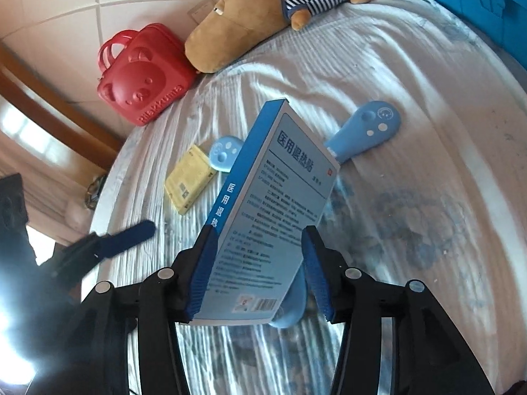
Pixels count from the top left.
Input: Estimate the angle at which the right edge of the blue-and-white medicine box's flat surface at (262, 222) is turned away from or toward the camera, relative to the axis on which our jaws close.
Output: 39 deg away
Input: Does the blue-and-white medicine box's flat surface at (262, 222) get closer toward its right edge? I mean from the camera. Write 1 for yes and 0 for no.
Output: 0
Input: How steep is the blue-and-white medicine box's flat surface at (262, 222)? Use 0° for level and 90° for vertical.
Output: 81 deg
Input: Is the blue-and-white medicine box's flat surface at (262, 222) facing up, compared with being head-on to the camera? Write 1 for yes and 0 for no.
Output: 0
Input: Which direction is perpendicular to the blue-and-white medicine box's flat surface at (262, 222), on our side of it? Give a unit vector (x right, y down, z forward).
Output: x=0.64, y=0.16, z=-0.75
